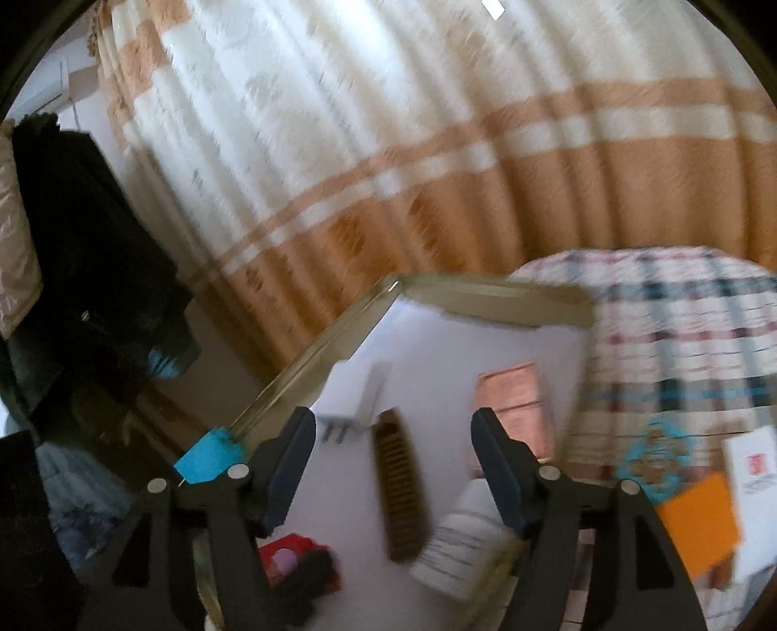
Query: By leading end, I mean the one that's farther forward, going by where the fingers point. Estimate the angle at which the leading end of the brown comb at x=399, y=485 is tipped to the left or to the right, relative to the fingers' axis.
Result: To the left by 9 deg.
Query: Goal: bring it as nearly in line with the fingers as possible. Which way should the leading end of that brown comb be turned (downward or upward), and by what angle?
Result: Turn it downward by 20 deg.
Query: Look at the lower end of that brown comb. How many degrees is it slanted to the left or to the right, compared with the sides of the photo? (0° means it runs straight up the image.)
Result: To the right by 10 deg.
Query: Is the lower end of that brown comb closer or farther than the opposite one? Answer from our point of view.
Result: Closer.
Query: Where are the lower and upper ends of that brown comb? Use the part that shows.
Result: x=413, y=560 and x=385, y=409
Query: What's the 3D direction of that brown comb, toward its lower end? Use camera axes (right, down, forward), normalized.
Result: (0.13, 0.51, -0.85)
